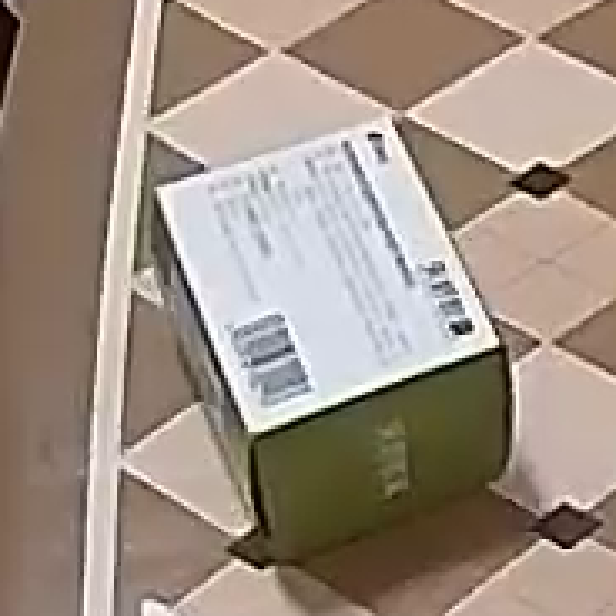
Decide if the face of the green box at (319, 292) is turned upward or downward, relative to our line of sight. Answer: up
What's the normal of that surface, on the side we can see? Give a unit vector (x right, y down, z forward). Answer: x=-0.10, y=-0.61, z=-0.79
